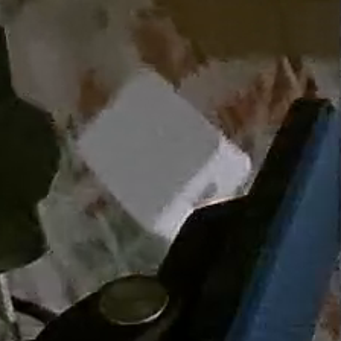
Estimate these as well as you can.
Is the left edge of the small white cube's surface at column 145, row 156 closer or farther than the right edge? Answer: Farther
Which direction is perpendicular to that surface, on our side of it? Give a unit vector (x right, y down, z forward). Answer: [-0.50, -0.34, -0.79]
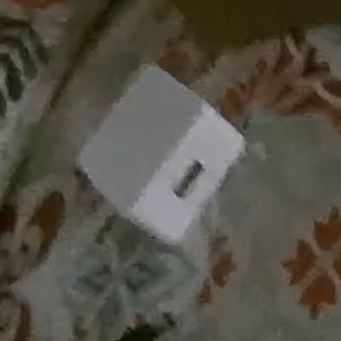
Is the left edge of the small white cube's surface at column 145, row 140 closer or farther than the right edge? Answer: Farther
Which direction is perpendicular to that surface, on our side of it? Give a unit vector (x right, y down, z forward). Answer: [-0.67, -0.48, -0.57]
